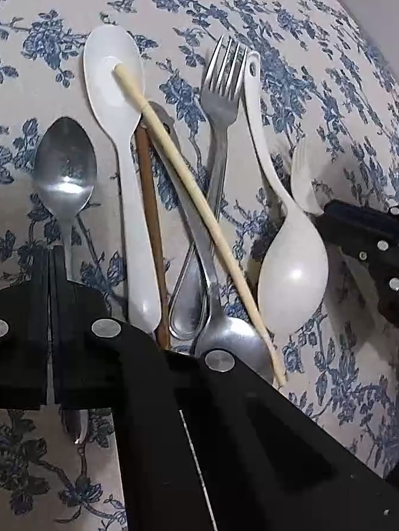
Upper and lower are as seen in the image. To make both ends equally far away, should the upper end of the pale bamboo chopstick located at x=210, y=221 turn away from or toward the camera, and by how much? Turn it 6 deg away from the camera
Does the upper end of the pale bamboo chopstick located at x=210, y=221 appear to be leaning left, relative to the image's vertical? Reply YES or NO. YES
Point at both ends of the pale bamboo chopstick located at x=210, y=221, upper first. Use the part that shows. x=116, y=65 and x=283, y=385
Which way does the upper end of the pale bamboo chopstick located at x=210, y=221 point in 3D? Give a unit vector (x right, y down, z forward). (-0.46, -0.87, -0.17)
